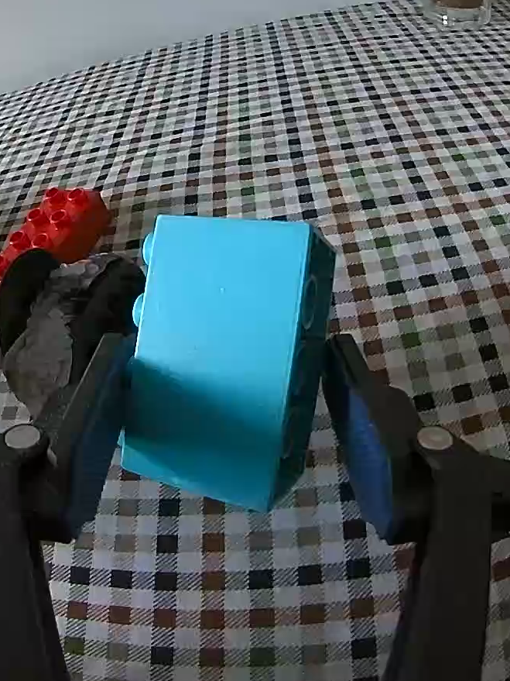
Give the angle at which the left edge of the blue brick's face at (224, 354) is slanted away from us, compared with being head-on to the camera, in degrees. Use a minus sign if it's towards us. 21
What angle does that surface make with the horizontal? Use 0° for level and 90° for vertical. 36 degrees.
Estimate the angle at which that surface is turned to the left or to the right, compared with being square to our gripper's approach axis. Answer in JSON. {"direction": "left", "degrees": 24}
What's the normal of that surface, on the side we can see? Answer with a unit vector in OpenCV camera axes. [-0.30, 0.04, -0.95]
